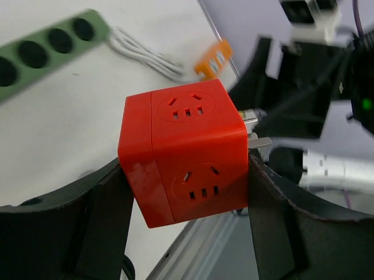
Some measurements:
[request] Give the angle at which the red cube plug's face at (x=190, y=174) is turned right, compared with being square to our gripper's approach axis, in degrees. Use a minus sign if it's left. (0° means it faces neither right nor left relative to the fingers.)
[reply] 10
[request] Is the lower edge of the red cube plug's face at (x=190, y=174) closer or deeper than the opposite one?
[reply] deeper
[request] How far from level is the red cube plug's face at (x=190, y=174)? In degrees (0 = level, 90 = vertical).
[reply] 60 degrees
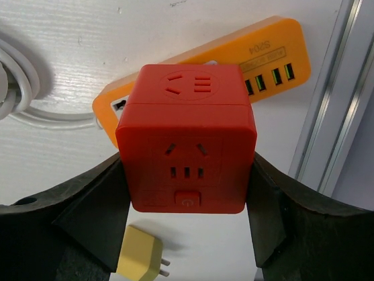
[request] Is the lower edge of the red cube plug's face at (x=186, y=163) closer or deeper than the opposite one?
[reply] deeper
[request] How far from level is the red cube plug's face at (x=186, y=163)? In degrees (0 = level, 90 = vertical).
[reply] 8 degrees
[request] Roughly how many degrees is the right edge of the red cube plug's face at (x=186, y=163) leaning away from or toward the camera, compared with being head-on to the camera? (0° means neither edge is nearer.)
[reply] toward by 4 degrees
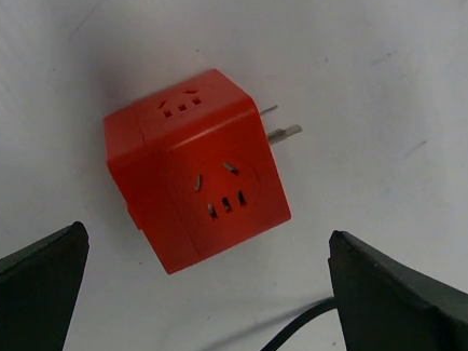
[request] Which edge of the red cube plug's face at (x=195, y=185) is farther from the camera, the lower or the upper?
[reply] lower
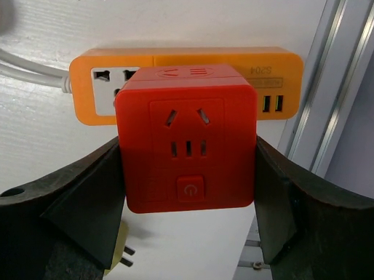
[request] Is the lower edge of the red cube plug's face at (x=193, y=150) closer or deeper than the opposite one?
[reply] deeper
